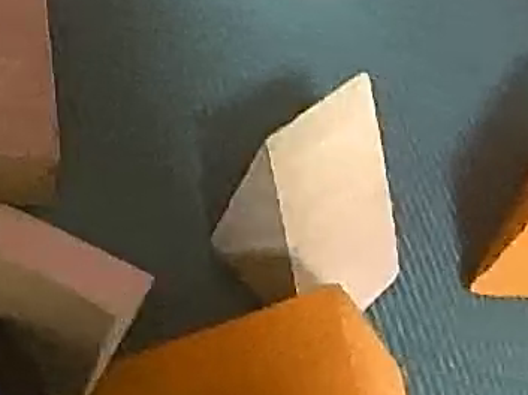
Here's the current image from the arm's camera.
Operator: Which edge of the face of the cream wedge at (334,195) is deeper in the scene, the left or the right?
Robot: right
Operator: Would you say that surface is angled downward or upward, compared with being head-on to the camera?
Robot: down
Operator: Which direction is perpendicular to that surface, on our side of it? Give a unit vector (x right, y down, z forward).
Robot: [0.73, 0.10, -0.67]
